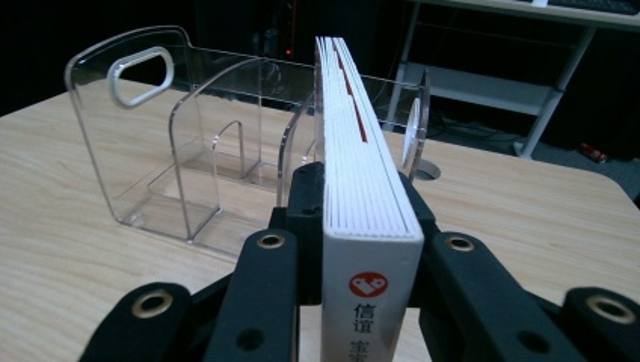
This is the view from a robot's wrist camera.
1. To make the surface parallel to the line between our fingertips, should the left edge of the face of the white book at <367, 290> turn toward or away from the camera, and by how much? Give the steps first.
Normal (right, down, forward): (0.01, 0.50, -0.87)
Line between the fingertips: (1.00, 0.01, 0.01)
Result: turn it away from the camera by 1°
